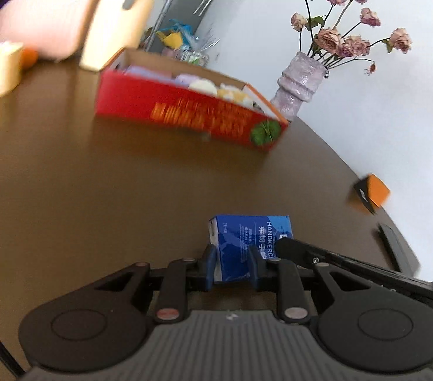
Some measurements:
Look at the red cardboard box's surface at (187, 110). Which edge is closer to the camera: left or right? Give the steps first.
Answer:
Normal (right, down, forward): x=0.24, y=0.74, z=-0.63
Result: the left edge
